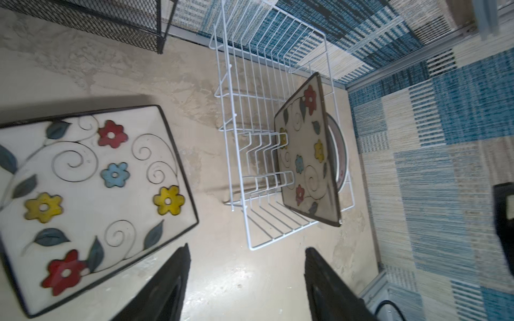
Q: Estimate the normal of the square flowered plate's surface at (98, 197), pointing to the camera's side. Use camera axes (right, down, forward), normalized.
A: (0.66, -0.14, -0.74)
